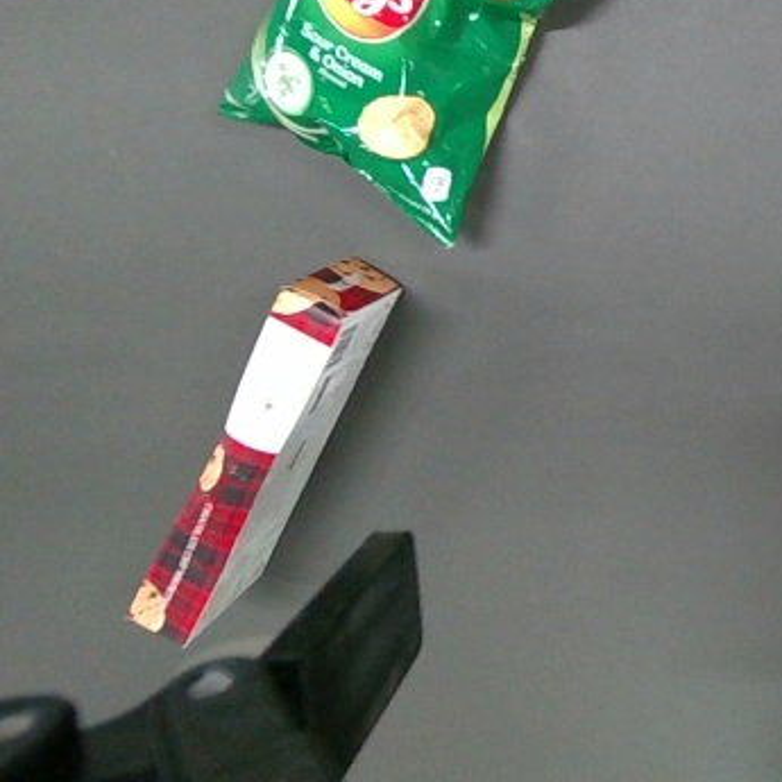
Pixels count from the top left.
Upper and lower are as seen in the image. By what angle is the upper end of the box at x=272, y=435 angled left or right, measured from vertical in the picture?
25° right
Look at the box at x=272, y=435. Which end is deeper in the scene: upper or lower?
lower
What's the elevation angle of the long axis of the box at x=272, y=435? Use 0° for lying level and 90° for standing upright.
2°
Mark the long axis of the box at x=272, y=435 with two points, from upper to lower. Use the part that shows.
x=353, y=257 and x=176, y=642
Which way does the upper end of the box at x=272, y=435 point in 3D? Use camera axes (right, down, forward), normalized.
x=0.36, y=-0.83, z=-0.43
